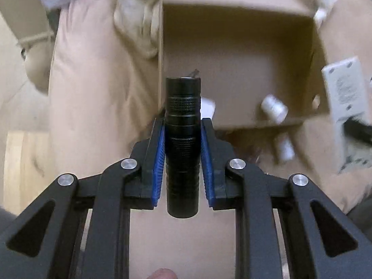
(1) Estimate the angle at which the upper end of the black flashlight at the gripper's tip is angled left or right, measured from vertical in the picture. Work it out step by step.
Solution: Ends: upper x=184, y=74; lower x=181, y=218
Result: 1 degree right
